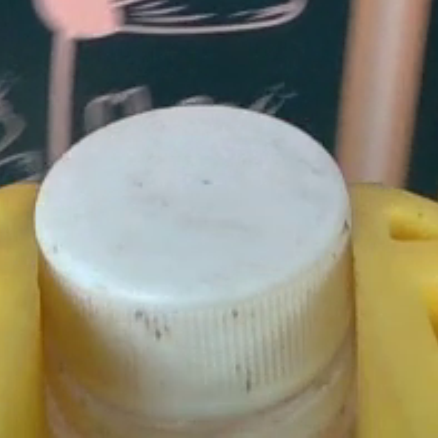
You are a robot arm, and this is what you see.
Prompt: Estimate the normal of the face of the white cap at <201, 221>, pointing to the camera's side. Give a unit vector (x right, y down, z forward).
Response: x=0.04, y=-0.73, z=-0.68

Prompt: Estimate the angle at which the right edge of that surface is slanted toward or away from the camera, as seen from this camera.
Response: away by 3°

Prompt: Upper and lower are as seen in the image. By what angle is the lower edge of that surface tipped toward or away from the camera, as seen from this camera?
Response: toward by 47°

